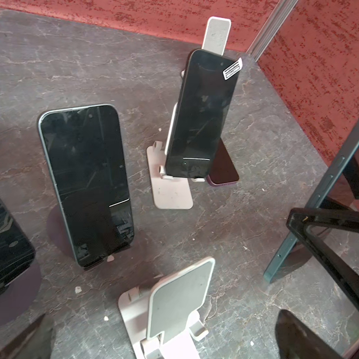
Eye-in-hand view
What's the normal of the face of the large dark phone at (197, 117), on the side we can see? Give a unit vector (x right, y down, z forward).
(0.37, 0.44, -0.82)

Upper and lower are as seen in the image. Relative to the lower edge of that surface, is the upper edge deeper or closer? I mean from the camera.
closer

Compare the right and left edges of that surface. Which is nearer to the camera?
the left edge

